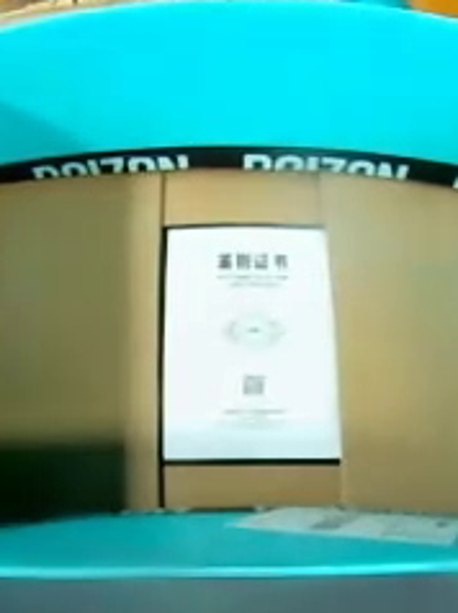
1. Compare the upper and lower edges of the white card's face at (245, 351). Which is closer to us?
lower
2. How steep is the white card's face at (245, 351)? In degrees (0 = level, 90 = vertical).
1°
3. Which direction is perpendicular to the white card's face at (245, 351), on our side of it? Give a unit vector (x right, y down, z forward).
(-0.03, -0.34, -0.94)
